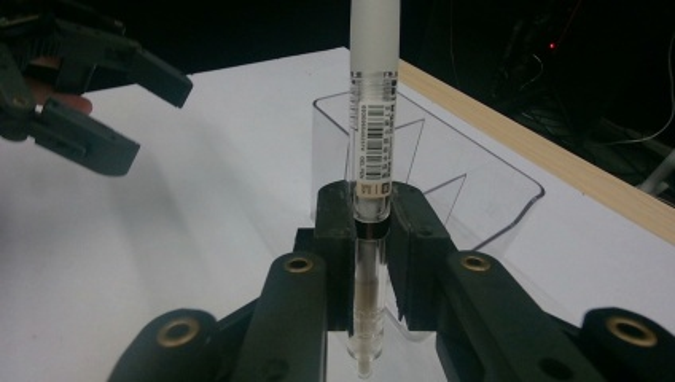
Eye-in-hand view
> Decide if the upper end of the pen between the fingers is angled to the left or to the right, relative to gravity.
to the left
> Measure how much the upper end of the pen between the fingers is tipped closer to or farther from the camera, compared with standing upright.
18 degrees farther from the camera
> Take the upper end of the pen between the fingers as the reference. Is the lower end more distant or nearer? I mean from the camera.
more distant
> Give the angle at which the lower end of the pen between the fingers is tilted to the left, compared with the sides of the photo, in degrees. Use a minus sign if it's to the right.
1
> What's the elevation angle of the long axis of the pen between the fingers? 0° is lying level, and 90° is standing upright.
70 degrees
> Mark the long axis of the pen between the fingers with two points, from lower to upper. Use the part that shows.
x=367, y=378 and x=376, y=0
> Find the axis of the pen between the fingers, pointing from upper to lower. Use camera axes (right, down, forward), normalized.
[0.02, 0.93, 0.38]
